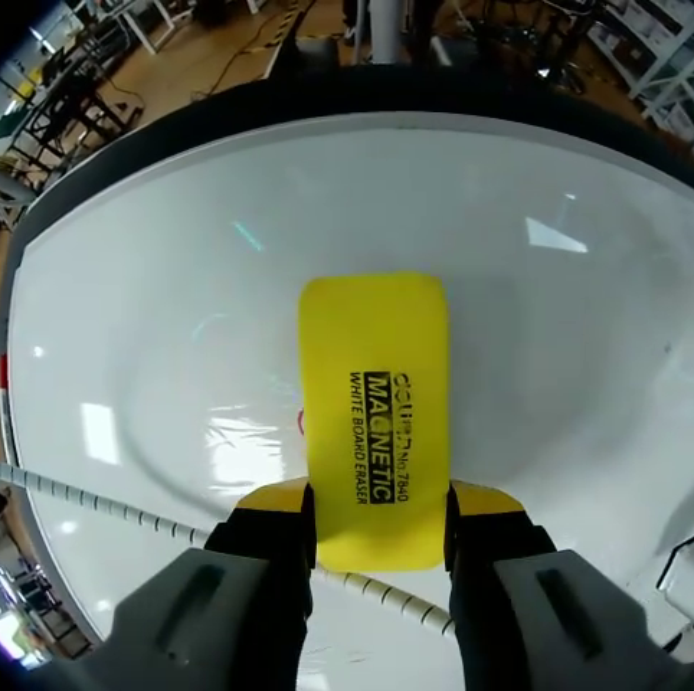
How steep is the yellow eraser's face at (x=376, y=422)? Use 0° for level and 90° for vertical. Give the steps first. Normal (right, down, forward): (-0.07, -0.11, -0.99)
Up: (-0.12, -0.06, -0.99)
Result: 4 degrees
